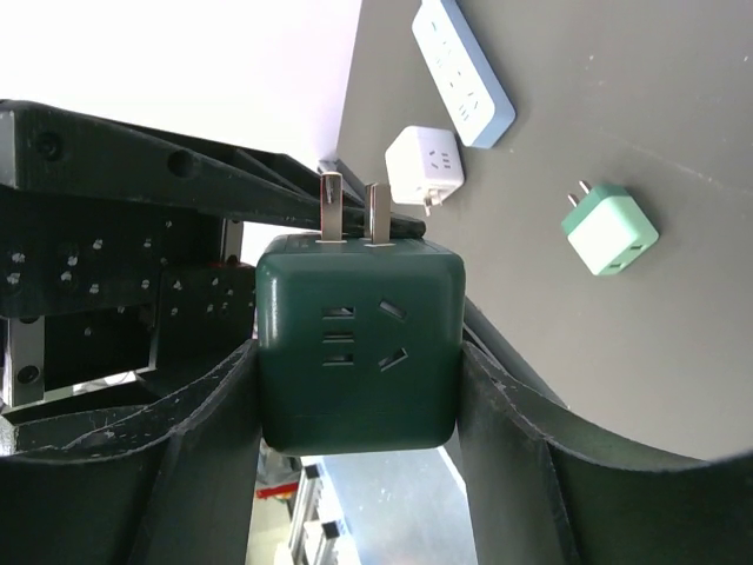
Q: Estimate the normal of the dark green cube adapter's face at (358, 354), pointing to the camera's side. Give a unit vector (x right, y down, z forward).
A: [0.11, 0.15, -0.98]
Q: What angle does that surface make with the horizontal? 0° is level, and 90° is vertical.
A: 70 degrees
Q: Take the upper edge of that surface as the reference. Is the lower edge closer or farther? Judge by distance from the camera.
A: farther
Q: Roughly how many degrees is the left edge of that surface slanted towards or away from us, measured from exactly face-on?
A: 4 degrees towards
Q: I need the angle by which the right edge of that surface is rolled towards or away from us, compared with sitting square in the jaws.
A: 5 degrees away
